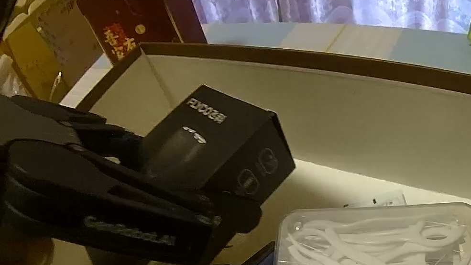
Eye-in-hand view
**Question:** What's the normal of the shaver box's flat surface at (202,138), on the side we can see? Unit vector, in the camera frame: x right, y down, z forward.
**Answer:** [-0.39, -0.67, -0.63]

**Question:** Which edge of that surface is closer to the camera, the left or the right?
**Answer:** right

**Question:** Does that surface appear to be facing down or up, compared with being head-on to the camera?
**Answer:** up

